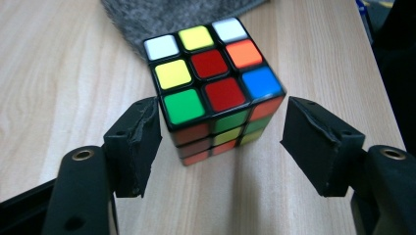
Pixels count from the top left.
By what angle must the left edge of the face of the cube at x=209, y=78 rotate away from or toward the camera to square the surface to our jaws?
Turn it away from the camera by 1 degree
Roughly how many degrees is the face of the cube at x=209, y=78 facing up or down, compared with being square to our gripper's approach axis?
Up by 45 degrees
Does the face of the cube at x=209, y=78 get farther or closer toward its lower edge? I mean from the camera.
Closer
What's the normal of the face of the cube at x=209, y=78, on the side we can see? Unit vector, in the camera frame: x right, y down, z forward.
x=0.01, y=-0.46, z=-0.89
